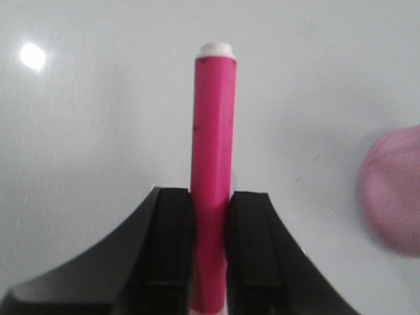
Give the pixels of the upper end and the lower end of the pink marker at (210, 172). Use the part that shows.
(213, 42) and (206, 314)
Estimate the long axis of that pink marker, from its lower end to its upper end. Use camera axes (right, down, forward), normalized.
x=0.03, y=-0.99, z=-0.15
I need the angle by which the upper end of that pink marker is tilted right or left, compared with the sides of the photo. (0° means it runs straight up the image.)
right by 2 deg
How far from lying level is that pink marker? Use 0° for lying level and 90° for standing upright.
16 deg
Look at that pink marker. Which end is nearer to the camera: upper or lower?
the upper end
